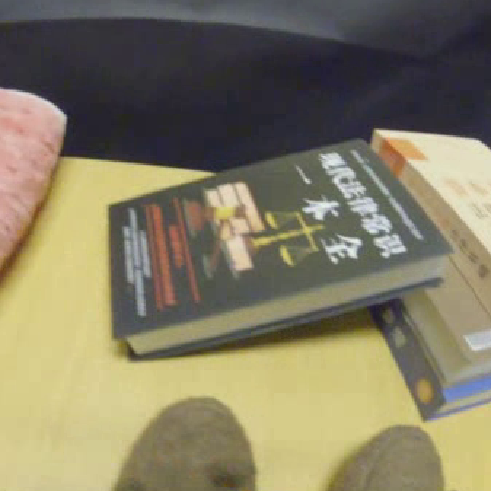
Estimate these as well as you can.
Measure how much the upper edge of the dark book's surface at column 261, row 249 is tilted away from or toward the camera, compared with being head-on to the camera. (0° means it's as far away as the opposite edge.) 41° away from the camera.
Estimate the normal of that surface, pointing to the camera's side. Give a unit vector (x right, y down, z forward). x=-0.16, y=-0.66, z=-0.73
